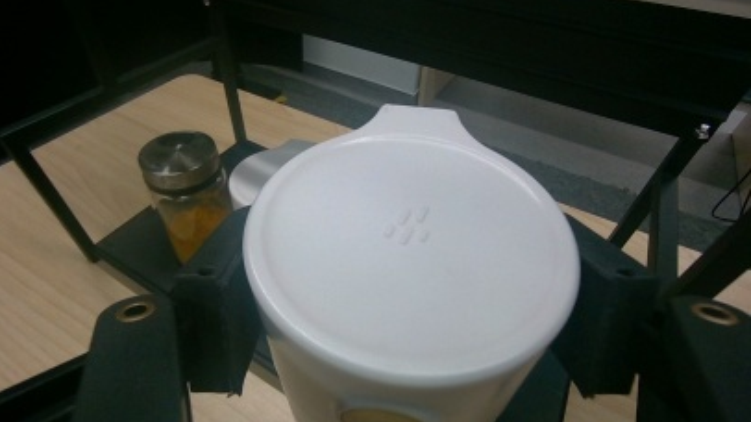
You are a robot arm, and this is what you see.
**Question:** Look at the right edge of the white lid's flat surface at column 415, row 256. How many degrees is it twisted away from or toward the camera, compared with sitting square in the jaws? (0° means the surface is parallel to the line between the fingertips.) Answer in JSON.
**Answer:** {"direction": "away", "degrees": 2}

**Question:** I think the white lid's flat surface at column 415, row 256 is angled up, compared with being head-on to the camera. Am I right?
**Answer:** Yes

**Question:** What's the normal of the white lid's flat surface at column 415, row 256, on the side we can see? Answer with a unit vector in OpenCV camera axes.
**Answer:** (0.07, -0.66, -0.75)

